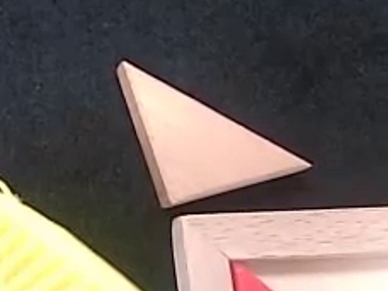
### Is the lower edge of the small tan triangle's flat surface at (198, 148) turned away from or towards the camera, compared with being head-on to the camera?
towards the camera

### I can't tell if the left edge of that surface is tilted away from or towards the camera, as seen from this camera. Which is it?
towards the camera

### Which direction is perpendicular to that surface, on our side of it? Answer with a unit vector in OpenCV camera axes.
[0.27, -0.24, -0.93]

